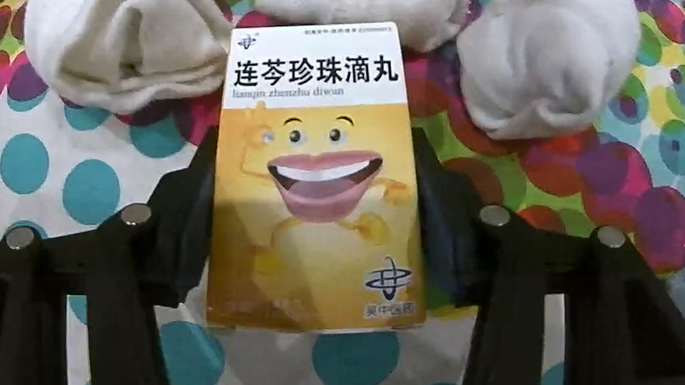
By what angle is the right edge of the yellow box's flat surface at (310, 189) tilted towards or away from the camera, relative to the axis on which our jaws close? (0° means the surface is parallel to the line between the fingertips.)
5 deg towards.

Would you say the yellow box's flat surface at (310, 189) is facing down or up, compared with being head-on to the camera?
Up.

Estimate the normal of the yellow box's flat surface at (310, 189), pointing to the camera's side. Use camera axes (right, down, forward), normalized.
[-0.01, -0.19, -0.98]

